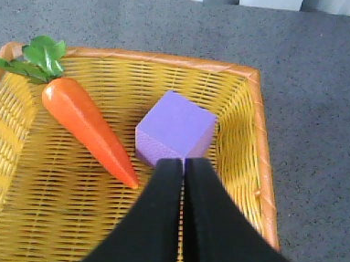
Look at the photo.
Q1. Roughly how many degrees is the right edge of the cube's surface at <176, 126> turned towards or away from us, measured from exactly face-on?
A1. 5° away from us

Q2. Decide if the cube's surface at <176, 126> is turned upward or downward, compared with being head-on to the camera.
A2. upward

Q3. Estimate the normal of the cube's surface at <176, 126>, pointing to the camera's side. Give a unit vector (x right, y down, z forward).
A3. (0.07, -0.53, -0.84)

